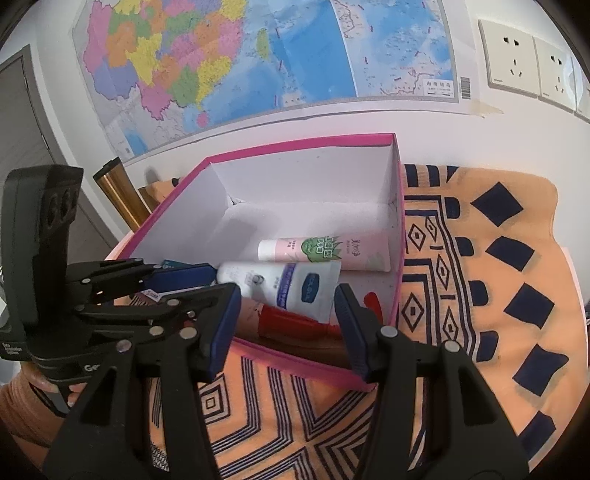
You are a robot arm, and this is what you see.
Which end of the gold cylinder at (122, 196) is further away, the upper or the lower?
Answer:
Lower
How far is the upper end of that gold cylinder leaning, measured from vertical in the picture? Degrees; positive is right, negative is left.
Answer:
-32
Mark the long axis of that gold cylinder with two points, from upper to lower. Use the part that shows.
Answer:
(104, 165) and (142, 226)
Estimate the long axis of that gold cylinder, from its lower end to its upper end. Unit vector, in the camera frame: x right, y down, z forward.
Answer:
(-0.20, -0.69, -0.69)
